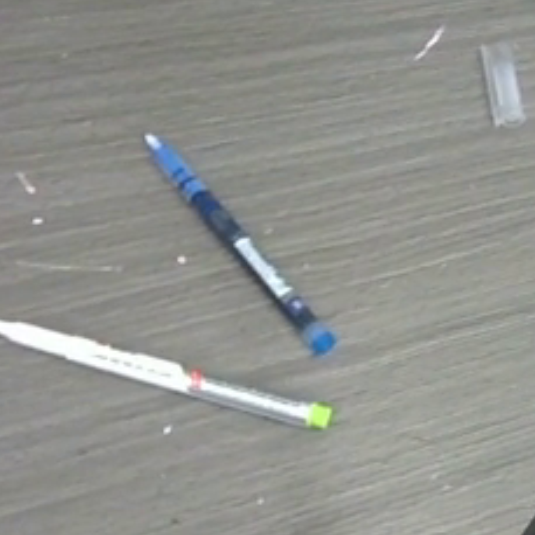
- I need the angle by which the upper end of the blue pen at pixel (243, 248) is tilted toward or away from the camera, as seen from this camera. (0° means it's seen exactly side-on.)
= away from the camera by 26 degrees
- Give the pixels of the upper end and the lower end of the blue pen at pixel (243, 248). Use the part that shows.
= (146, 136) and (331, 349)
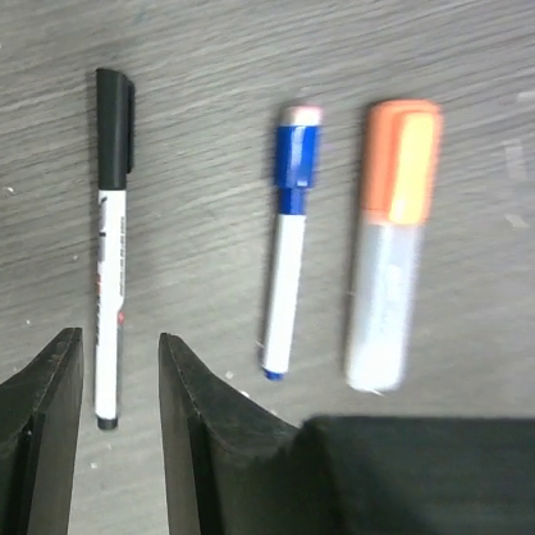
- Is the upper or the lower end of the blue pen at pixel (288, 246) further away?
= the lower end
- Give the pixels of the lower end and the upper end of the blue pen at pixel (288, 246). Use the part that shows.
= (273, 379) and (303, 106)
